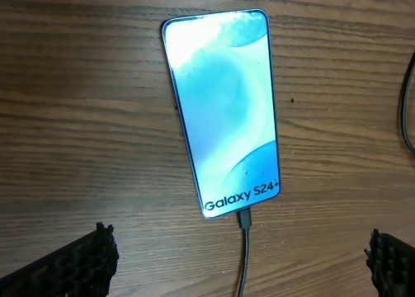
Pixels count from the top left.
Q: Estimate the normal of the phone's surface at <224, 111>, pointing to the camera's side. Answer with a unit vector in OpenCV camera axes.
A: x=0.23, y=0.34, z=-0.91
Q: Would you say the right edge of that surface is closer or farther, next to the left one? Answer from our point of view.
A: farther
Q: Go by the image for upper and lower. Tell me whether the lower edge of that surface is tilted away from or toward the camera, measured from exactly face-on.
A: away
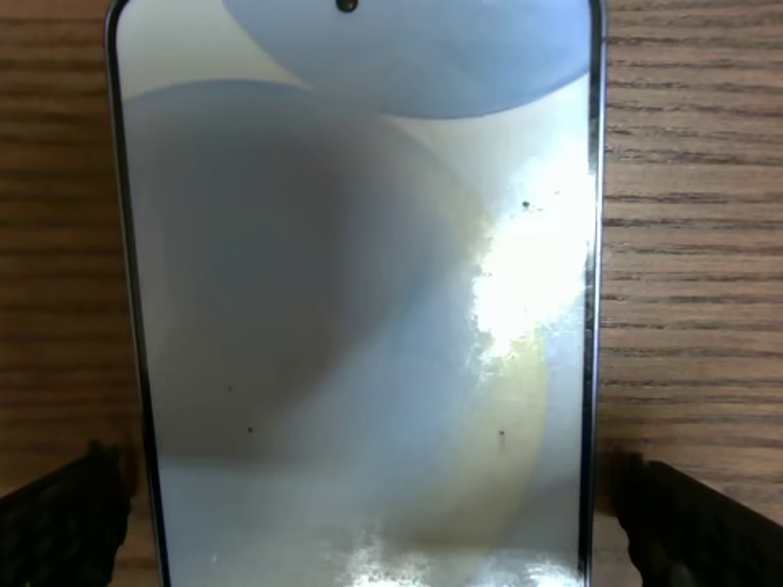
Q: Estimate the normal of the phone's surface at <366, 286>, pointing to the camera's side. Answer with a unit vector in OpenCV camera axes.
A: x=-0.02, y=0.16, z=-0.99
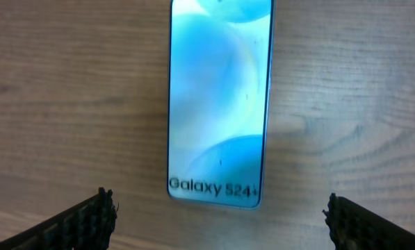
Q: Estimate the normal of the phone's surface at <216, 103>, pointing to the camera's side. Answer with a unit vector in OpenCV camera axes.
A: x=-0.24, y=0.11, z=-0.97
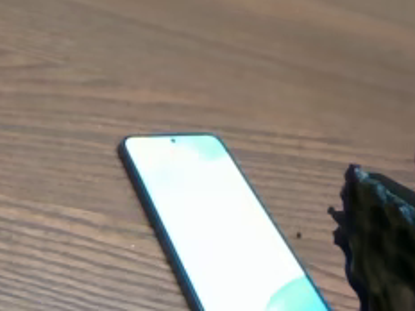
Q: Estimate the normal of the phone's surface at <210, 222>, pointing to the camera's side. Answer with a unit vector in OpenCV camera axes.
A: x=0.41, y=-0.66, z=-0.63
